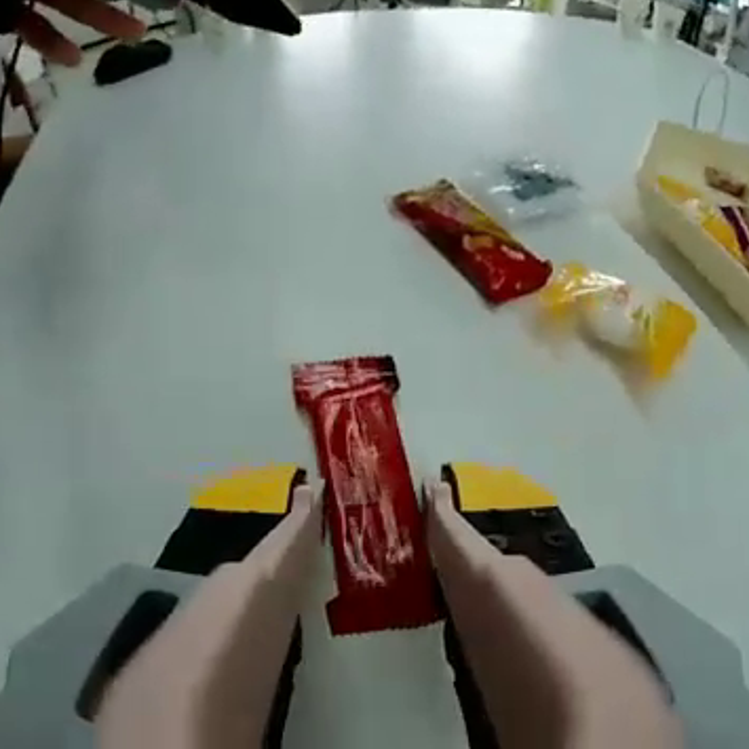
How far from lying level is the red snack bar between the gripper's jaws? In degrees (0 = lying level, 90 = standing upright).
1 deg

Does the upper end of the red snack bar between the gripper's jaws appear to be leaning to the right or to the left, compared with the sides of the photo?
left

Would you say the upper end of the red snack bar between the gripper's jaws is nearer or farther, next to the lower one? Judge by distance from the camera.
farther

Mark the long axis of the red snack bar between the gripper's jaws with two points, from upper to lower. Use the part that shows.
(336, 359) and (400, 630)

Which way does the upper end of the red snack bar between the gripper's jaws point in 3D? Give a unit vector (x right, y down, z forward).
x=-0.21, y=-0.75, z=0.62

